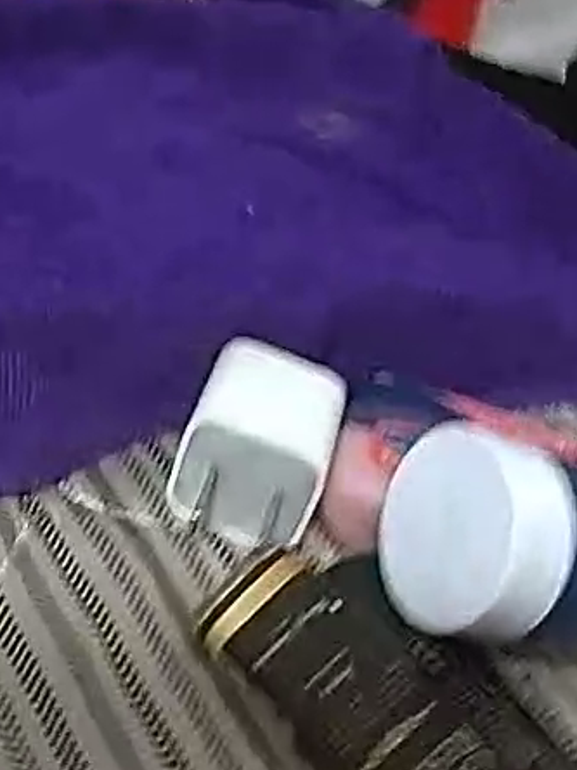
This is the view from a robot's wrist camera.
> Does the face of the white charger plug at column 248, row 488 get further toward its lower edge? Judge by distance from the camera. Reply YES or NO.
YES
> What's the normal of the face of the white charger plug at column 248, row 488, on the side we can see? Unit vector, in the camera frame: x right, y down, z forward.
x=-0.16, y=0.49, z=-0.86
